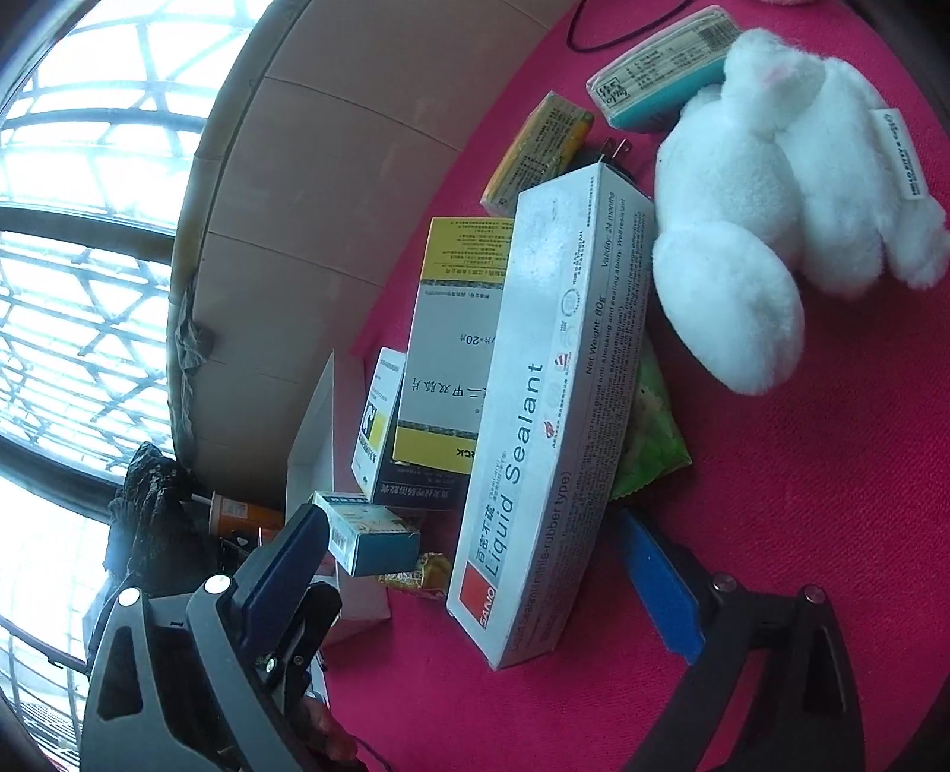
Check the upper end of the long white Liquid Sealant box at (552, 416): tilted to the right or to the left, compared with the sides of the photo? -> To the right
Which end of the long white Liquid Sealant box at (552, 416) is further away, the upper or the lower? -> The lower end
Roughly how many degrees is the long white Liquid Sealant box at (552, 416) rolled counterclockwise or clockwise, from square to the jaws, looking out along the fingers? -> 9° clockwise
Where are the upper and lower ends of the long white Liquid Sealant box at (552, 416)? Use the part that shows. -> (587, 161) and (487, 665)
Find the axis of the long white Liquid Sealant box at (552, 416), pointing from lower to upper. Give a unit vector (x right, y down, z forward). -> (0.17, -0.98, -0.08)
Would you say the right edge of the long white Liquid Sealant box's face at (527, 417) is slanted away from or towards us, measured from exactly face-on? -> Towards us
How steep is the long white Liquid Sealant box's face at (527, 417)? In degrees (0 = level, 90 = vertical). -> 8°
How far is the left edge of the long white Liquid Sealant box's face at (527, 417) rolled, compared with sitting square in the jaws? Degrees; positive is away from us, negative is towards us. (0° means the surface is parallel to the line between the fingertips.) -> 60
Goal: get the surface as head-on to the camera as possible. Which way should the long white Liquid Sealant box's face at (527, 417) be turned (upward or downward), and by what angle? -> Turn it 5° downward
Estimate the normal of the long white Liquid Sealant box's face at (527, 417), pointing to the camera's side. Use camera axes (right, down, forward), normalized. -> (-0.86, -0.10, -0.50)
